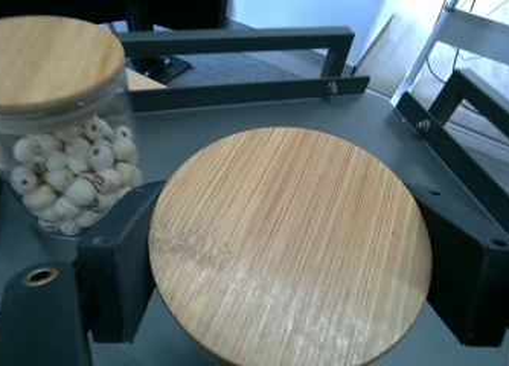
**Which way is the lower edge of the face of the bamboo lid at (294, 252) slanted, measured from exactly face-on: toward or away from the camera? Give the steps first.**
Normal (right, down, forward): x=0.04, y=-0.60, z=-0.80
Result: Toward the camera.

